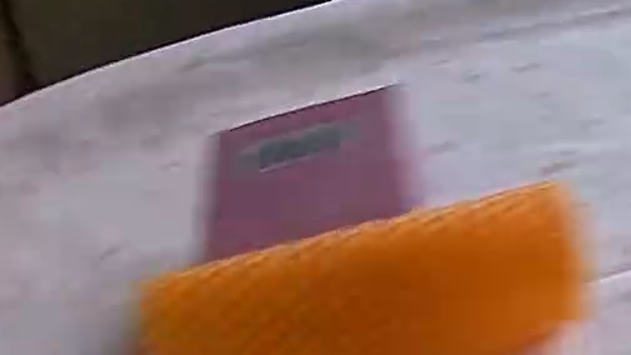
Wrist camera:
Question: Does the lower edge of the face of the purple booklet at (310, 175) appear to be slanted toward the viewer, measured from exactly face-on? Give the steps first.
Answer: Normal (right, down, forward): [-0.26, -0.76, -0.60]
Result: Yes

